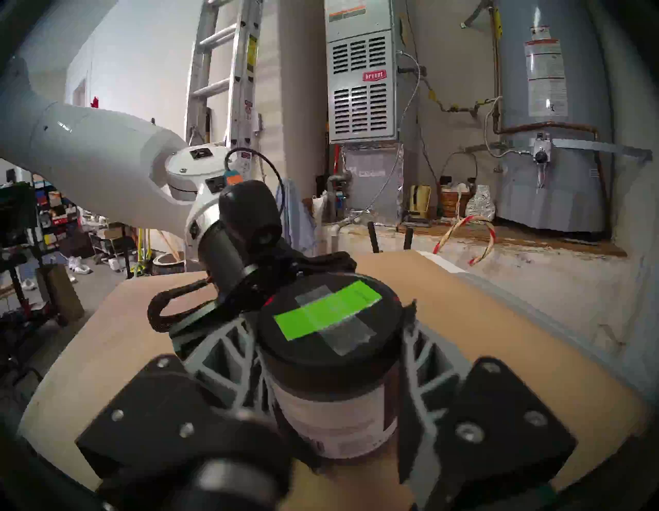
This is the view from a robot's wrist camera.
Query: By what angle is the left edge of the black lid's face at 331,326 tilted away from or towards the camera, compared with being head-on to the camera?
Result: 6° away from the camera
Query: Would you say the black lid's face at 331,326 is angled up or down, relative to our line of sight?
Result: up
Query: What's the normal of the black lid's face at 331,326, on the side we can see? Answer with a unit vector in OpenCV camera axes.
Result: [-0.09, -0.83, -0.55]
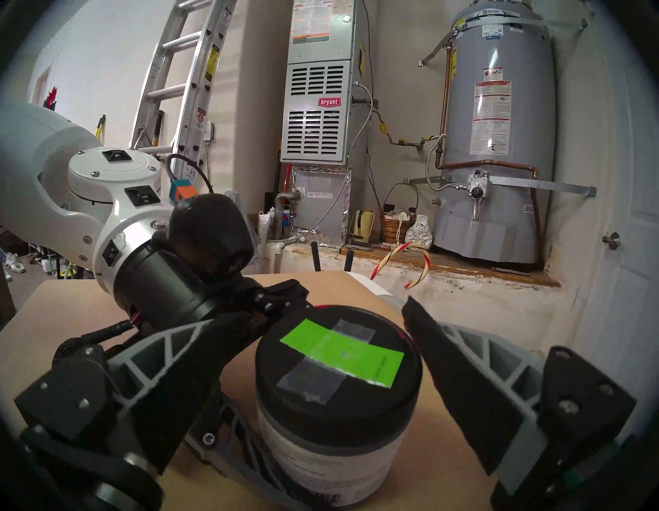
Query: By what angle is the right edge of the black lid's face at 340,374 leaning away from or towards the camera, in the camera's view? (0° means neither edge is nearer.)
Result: 5° away from the camera
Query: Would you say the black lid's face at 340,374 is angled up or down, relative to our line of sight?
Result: up
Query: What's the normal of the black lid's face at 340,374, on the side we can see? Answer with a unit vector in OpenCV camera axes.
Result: [0.05, -0.91, -0.41]
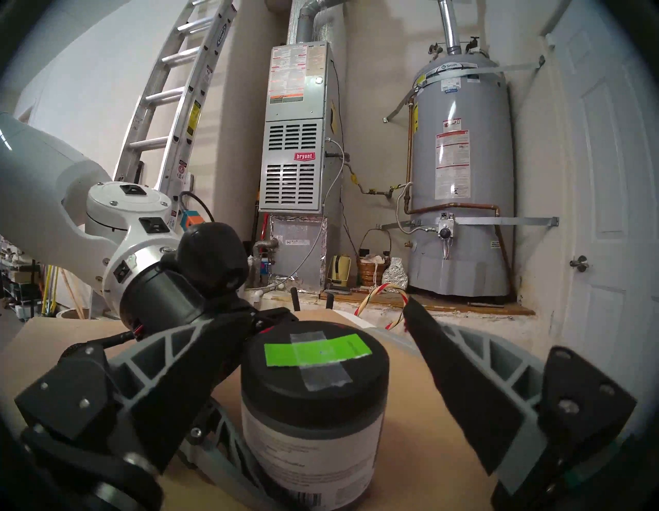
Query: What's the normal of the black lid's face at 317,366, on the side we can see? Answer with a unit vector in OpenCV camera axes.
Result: [0.06, -0.98, -0.17]
